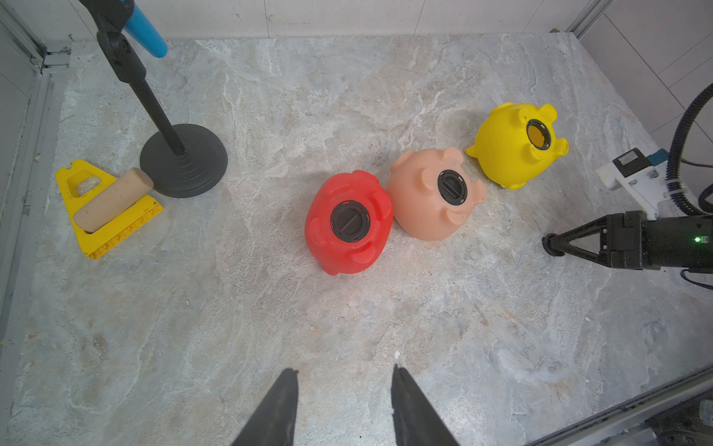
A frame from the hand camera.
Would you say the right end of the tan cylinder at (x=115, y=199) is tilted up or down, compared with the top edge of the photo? up
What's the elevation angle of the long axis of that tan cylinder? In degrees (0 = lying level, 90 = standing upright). 13 degrees
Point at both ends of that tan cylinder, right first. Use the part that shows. (x=147, y=175) and (x=79, y=227)
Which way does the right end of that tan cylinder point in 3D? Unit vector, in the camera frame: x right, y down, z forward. (0.77, -0.62, 0.16)
